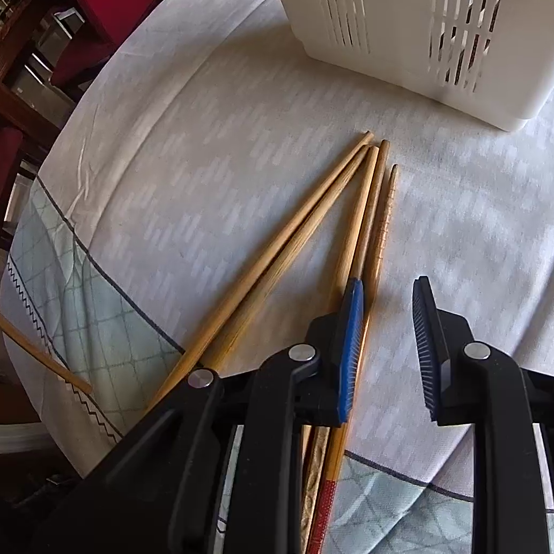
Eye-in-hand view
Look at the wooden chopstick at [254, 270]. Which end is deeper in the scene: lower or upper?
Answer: the lower end
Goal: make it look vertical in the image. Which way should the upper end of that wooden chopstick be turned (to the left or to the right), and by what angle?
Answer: turn it 38 deg to the left
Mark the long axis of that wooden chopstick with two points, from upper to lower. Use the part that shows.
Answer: [371, 133] and [151, 413]
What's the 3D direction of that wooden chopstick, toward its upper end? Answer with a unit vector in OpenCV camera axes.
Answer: [0.62, -0.77, -0.14]
